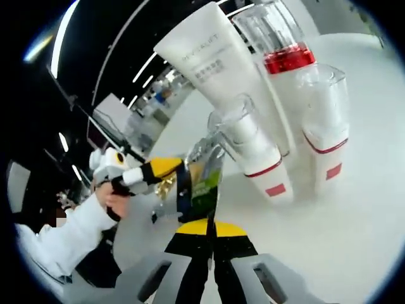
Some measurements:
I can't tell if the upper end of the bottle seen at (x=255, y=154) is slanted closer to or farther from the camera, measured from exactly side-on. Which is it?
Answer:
Closer to the camera
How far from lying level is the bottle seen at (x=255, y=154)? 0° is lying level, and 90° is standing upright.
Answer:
82°
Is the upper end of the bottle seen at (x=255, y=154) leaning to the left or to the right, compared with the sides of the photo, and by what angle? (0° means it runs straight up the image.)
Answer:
33° to the left
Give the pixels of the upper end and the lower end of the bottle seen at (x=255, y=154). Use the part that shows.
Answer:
(x=220, y=106) and (x=285, y=205)
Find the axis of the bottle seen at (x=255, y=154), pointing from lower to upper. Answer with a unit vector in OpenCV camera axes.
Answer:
[-0.65, -0.67, -0.36]
